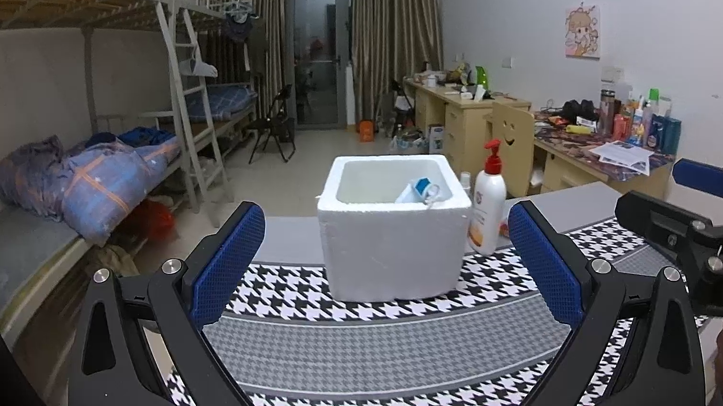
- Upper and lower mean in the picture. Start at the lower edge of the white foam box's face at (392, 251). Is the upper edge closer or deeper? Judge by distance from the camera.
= closer
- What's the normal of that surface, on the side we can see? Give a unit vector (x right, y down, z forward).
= (-0.04, 0.51, -0.86)
